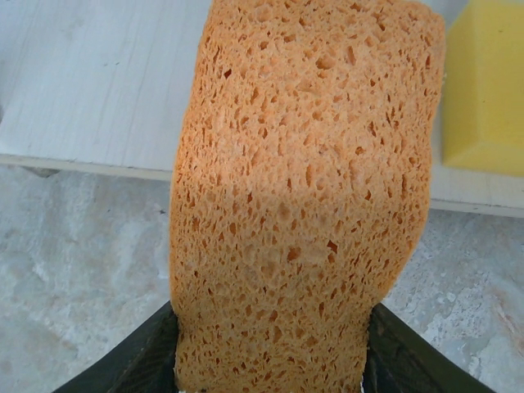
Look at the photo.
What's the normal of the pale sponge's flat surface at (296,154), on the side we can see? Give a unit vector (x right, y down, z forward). x=-0.05, y=0.00, z=-1.00
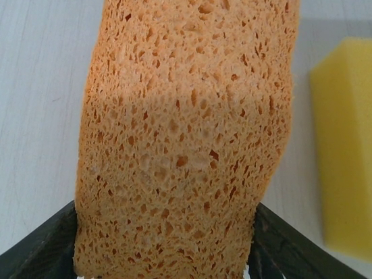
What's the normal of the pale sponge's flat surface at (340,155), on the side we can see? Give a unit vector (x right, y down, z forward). x=-0.99, y=-0.06, z=-0.09
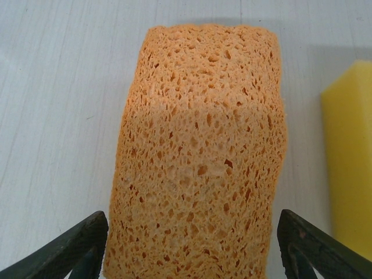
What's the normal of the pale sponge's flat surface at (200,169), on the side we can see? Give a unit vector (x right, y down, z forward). x=-0.04, y=-0.27, z=-0.96
